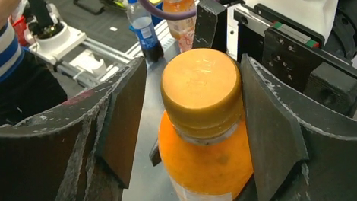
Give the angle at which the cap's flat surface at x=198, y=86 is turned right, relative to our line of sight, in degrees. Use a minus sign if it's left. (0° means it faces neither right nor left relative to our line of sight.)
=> -11
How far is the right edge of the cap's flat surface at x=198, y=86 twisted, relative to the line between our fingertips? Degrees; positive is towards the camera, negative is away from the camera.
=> 9
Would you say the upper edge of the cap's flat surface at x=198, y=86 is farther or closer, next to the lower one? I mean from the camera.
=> Farther
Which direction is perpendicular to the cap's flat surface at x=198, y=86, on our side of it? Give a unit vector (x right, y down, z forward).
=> (-0.20, -0.57, -0.80)
